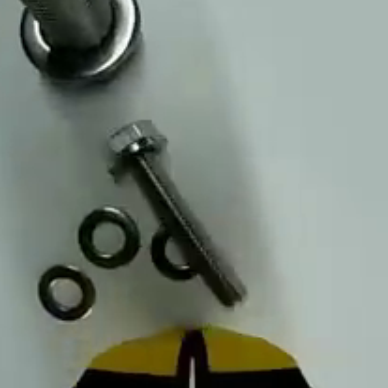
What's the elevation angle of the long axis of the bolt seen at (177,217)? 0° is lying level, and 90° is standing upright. 1 degree.
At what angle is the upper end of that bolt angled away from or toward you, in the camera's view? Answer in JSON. {"direction": "toward", "degrees": 7}
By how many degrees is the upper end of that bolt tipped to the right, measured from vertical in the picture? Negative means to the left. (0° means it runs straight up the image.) -34
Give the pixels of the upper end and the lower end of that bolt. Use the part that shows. (120,128) and (236,304)
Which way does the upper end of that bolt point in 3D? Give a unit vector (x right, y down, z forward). (-0.55, -0.83, -0.09)
